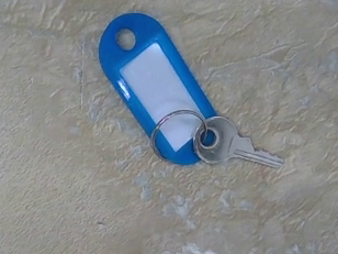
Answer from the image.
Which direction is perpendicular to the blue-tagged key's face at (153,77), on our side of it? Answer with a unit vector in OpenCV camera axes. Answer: (0.21, -0.02, -0.98)
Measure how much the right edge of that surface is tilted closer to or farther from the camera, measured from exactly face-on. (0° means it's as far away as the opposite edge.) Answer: 10° farther from the camera
